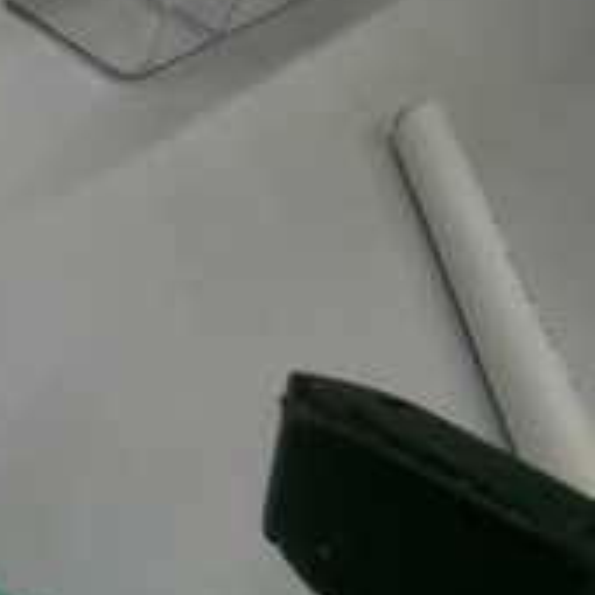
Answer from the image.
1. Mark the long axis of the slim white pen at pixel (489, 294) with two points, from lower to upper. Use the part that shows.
(574, 497) and (412, 106)
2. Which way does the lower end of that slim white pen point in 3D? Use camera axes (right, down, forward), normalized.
(0.16, 0.76, -0.63)
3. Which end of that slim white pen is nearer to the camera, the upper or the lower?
the lower end
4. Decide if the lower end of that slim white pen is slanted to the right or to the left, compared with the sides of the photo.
to the right
